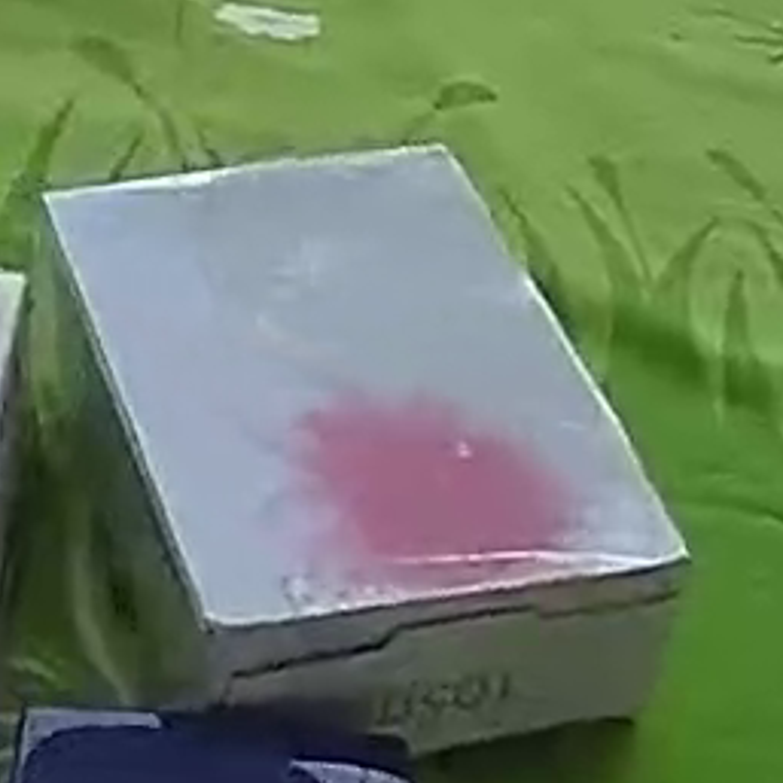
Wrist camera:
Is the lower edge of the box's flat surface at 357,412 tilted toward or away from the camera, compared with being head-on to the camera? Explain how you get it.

Normal (right, down, forward): [0.15, -0.73, -0.67]
Result: Toward

